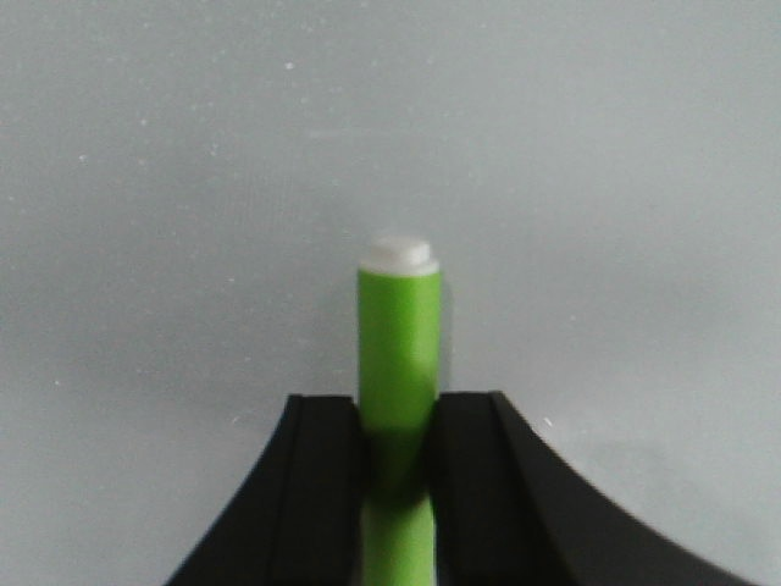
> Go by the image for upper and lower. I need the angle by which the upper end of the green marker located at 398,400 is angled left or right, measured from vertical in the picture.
0 degrees
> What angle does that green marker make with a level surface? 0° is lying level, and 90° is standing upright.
5 degrees
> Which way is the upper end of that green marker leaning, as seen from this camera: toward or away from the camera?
Toward the camera
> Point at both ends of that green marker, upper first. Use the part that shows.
397,237 and 399,585
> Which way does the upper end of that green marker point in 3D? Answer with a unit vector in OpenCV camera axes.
x=-0.01, y=-0.96, z=-0.29
